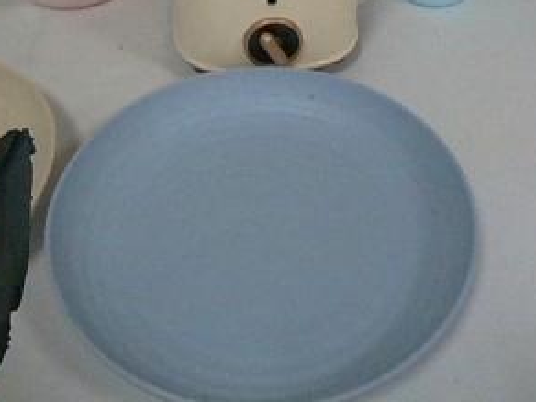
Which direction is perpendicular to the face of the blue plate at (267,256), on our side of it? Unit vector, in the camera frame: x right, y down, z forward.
[0.00, -0.66, -0.75]
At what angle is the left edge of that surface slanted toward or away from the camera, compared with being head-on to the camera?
0°
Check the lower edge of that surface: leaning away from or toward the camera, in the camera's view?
toward the camera
